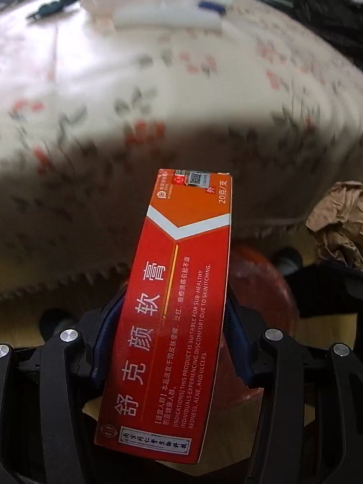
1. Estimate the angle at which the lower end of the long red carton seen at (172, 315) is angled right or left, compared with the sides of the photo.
Left by 10°
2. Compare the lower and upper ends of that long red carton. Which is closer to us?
The lower end
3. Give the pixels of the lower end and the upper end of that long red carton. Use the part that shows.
(145, 458) and (195, 167)
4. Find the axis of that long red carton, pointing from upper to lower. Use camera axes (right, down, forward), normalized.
(-0.14, 0.86, -0.49)
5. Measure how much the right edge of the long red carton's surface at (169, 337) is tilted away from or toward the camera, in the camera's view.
Toward the camera by 3°
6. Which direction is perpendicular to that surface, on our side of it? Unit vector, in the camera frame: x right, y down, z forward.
(0.00, -0.50, -0.86)
